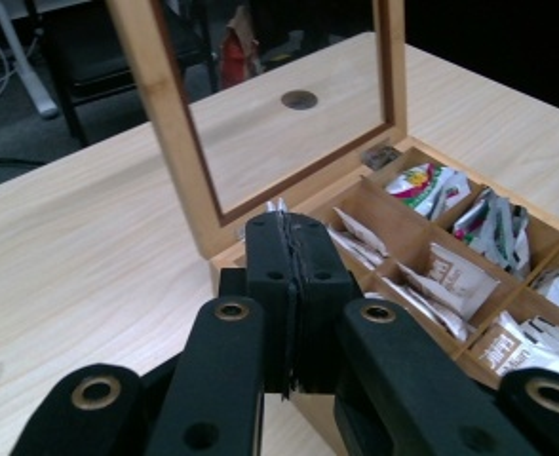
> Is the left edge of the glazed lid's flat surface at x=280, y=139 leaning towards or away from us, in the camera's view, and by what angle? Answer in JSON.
{"direction": "towards", "degrees": 40}
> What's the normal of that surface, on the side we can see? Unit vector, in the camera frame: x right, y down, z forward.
x=0.64, y=0.21, z=-0.74
